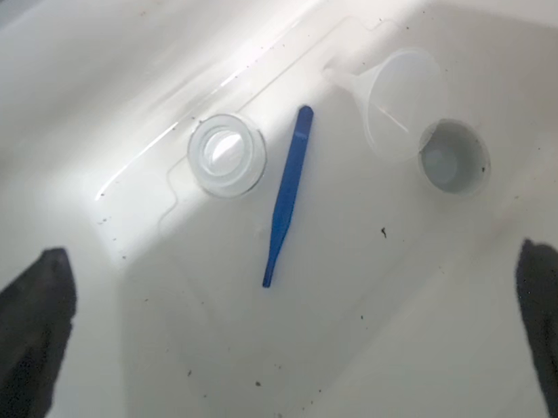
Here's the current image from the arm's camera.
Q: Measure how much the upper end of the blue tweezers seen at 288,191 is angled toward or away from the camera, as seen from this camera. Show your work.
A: Ends: upper 307,105; lower 265,287
Axis, lower to upper (right, down, forward): (0.25, -0.97, -0.04)
Result: 0 degrees
